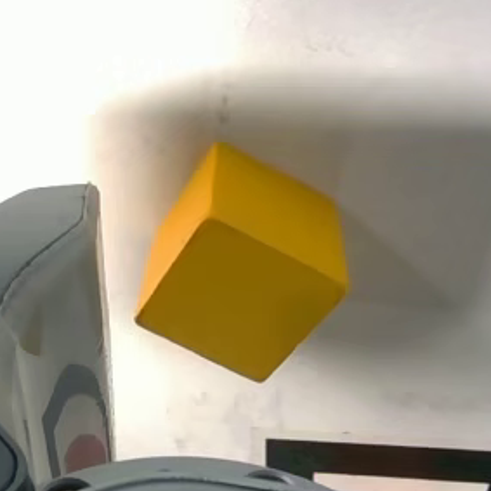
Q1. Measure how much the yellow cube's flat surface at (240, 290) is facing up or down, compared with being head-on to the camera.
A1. down by 38 deg

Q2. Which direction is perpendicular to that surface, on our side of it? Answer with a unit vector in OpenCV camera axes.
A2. (-0.02, 0.56, -0.83)

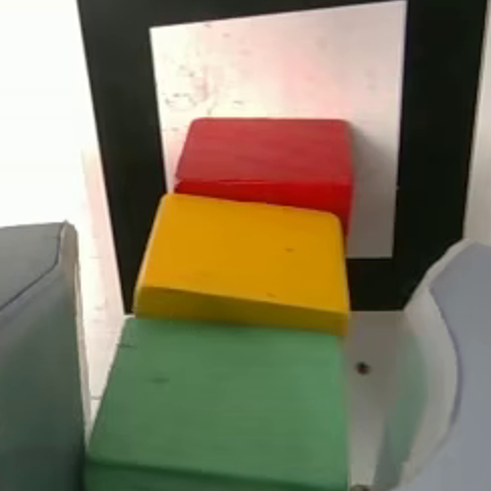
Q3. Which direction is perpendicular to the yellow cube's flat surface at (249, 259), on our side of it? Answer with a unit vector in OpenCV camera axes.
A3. (0.09, -0.86, -0.50)

